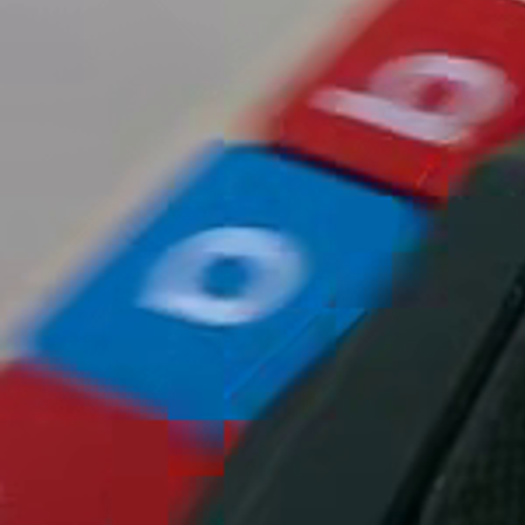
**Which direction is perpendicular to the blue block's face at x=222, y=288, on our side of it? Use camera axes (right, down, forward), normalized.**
(-0.34, -0.58, -0.74)

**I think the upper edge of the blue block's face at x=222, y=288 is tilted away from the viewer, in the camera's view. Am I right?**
yes

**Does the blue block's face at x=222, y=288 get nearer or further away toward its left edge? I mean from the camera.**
further away

